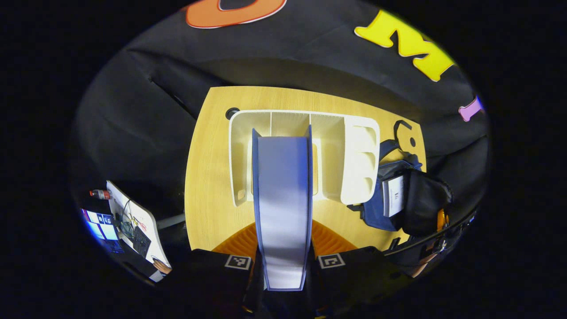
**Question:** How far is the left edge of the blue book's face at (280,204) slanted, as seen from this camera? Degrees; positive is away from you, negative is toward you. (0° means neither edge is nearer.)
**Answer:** 2

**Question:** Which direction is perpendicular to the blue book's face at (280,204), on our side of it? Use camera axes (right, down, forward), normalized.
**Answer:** x=-0.01, y=-0.11, z=-0.99

